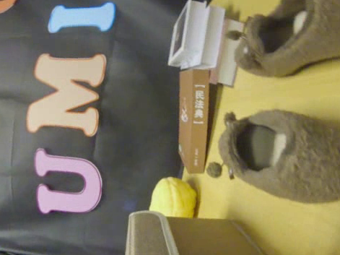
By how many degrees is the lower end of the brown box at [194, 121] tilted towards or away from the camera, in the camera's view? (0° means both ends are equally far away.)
8° away.

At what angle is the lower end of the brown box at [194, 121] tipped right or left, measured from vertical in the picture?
5° left.

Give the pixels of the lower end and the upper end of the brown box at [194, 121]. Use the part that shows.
[189, 172] and [197, 69]

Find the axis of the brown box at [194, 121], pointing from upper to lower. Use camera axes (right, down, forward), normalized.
x=-0.05, y=0.99, z=0.16

